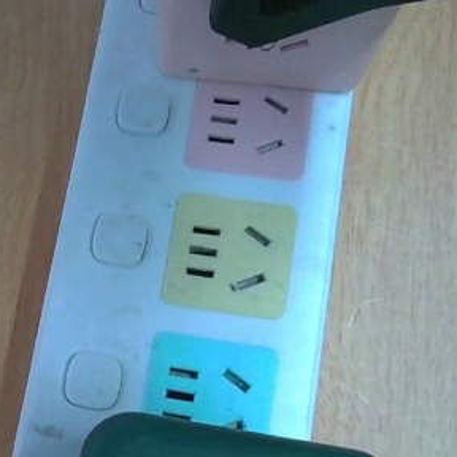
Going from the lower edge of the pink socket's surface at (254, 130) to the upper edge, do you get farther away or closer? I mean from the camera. Farther away.
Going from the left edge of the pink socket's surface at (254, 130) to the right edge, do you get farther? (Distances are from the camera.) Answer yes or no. Yes.
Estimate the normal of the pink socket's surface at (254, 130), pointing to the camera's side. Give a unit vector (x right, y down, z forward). [0.15, -0.41, -0.90]
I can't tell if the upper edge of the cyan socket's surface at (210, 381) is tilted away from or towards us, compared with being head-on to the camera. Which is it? Away.
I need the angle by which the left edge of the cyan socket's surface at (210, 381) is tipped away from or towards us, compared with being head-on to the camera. Towards by 7°.
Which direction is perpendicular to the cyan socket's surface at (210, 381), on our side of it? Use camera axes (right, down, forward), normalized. [0.14, -0.40, -0.90]
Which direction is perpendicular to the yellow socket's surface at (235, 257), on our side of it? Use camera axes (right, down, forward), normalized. [0.15, -0.40, -0.90]
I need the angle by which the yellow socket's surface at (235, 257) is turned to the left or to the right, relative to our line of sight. Right by 10°.
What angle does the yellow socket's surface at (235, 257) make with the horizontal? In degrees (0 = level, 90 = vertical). 0°.
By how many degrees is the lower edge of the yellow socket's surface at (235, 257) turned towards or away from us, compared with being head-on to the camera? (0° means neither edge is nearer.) Towards by 22°.
